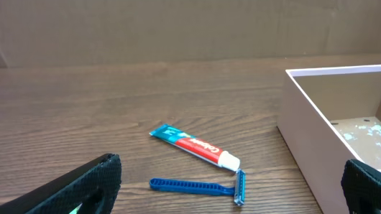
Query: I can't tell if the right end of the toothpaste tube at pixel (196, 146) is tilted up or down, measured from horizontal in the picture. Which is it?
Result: down
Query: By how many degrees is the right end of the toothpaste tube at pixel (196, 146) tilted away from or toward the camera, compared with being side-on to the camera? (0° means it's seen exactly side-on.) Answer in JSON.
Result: {"direction": "toward", "degrees": 34}
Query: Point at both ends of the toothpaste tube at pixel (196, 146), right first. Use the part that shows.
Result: (238, 167) and (153, 126)
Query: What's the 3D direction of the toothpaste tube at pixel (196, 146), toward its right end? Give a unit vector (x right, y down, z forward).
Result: [0.74, 0.29, -0.61]
